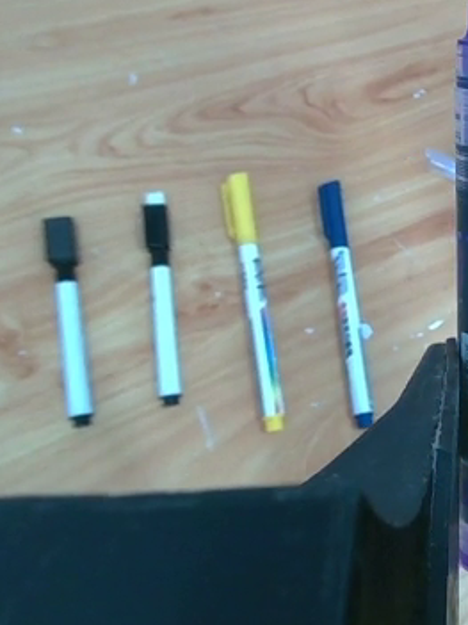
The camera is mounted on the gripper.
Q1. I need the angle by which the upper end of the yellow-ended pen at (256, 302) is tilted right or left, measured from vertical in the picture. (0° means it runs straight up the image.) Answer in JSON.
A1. {"direction": "left", "degrees": 10}

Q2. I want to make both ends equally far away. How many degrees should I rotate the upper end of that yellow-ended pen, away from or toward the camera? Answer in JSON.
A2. {"turn": "toward", "degrees": 17}

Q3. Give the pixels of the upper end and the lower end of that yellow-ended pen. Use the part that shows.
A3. (234, 173) and (278, 430)

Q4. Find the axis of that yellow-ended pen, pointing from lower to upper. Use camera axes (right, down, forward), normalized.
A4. [-0.15, -0.95, 0.28]

